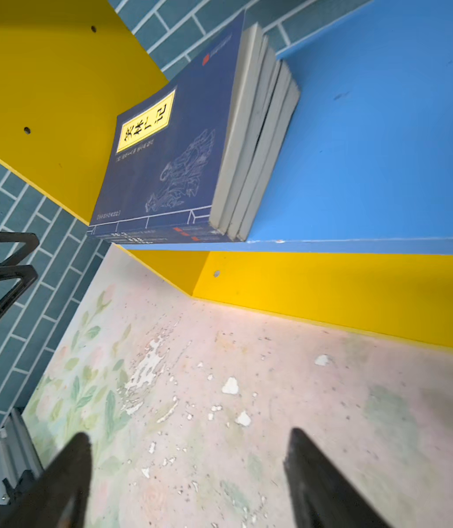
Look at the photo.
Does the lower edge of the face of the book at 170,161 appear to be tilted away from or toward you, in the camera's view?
toward me
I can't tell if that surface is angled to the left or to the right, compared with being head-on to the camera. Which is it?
to the left
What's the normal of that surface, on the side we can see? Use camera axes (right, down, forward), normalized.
x=-0.65, y=-0.26, z=-0.71
